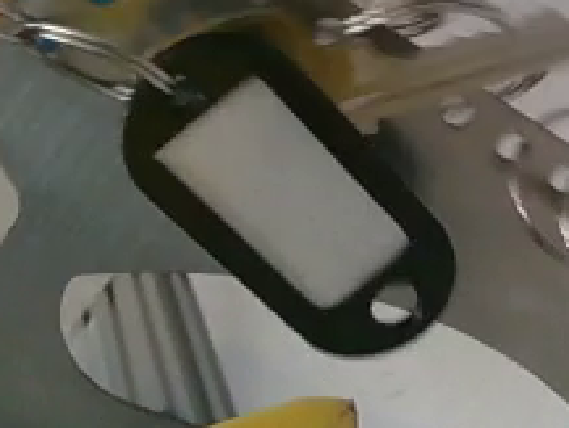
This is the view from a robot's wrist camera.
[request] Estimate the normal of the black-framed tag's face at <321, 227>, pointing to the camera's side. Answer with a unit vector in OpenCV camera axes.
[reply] x=0.11, y=0.28, z=-0.95
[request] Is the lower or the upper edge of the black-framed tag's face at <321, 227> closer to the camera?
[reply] Upper
